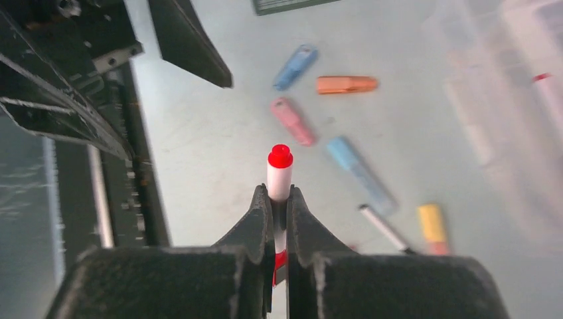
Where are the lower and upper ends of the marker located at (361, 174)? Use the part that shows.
(393, 211) and (331, 139)
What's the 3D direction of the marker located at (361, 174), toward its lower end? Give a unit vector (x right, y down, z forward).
x=0.61, y=0.77, z=-0.22
